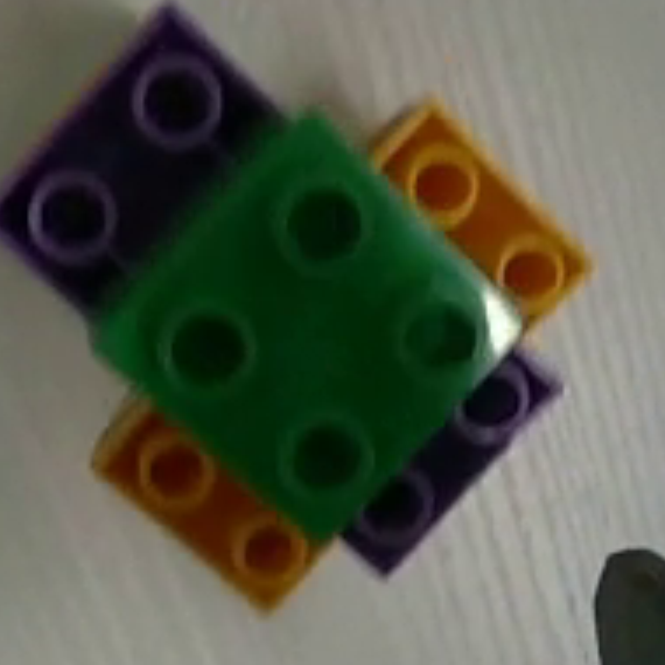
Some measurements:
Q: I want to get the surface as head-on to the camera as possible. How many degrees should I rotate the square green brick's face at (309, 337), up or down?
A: turn it 8° up
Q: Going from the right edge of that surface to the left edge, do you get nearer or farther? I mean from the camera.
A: nearer
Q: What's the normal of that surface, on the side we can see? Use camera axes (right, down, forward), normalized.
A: [0.19, 0.14, -0.97]
